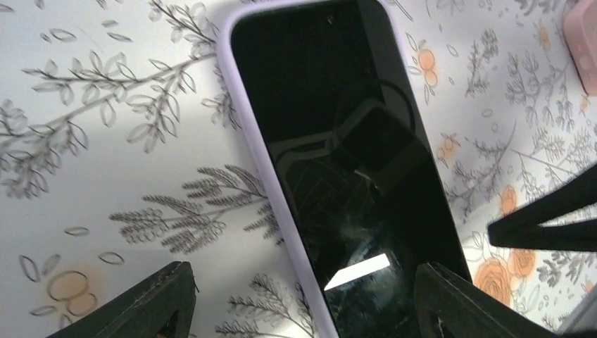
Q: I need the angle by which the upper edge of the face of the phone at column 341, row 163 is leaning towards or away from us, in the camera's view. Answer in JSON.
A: {"direction": "away", "degrees": 4}
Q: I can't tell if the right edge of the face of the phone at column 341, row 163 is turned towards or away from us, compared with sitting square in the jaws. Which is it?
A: away
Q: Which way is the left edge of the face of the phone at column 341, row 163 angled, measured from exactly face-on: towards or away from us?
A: towards
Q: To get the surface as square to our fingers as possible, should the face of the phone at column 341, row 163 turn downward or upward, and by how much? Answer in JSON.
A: {"turn": "down", "degrees": 27}
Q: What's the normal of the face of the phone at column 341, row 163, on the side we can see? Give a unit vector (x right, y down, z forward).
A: x=0.45, y=-0.04, z=-0.89
